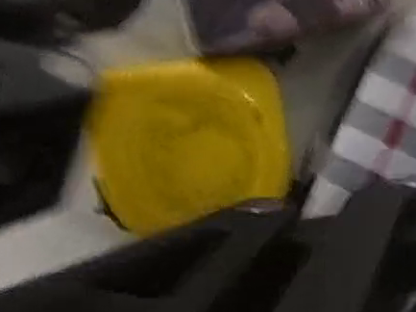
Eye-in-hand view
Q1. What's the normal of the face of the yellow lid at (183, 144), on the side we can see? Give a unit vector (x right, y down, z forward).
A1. x=0.08, y=0.03, z=-1.00

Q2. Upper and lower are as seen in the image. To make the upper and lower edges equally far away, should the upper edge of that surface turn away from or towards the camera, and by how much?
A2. turn it 1 deg away from the camera

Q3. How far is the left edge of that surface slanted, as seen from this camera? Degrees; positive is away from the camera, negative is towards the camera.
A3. -3

